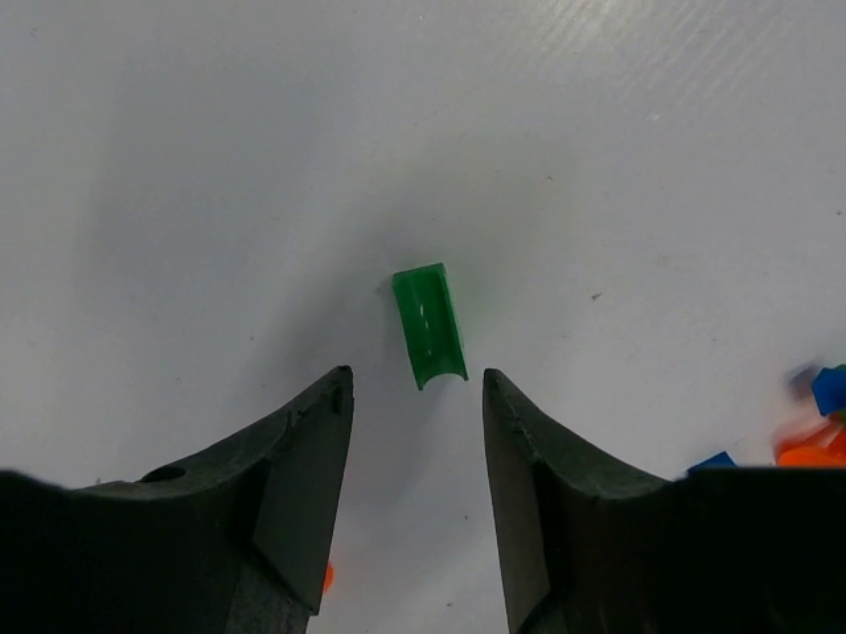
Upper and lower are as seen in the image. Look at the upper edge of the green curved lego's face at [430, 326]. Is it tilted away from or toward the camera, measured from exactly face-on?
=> Toward.
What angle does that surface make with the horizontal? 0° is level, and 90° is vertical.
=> 6°.
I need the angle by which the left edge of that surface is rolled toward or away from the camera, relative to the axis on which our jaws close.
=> 3° toward.
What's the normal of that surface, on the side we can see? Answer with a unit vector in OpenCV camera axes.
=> x=0.02, y=0.38, z=-0.92
